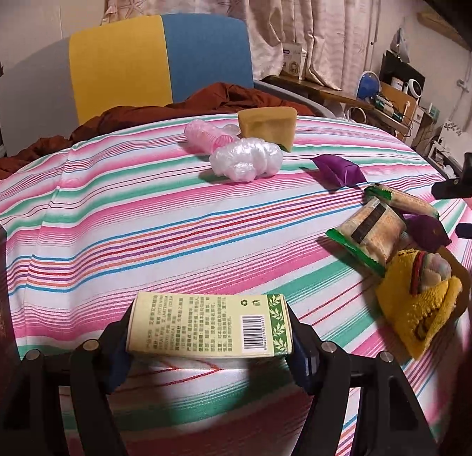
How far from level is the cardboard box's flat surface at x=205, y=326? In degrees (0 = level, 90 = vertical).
4°
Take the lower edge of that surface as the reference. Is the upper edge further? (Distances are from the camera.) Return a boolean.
True
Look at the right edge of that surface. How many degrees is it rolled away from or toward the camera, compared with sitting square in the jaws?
Away by 1°
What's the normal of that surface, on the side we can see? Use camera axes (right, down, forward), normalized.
x=0.12, y=-0.75, z=-0.65
